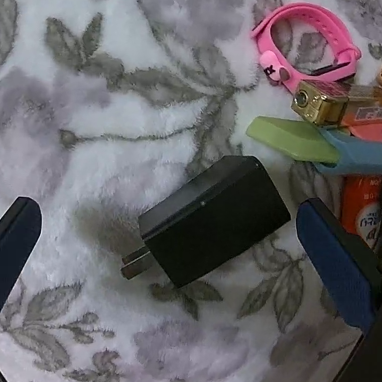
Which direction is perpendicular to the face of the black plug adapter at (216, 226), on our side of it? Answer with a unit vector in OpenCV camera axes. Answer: x=0.16, y=0.15, z=-0.97
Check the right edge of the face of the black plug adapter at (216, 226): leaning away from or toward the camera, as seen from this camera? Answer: Away from the camera.
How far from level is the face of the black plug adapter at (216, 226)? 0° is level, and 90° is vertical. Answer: 5°.
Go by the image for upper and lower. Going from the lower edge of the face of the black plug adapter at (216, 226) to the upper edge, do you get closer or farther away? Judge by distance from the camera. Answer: Closer.
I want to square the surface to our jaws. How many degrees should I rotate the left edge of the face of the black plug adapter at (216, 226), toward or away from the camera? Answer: Turn it away from the camera by 4°.
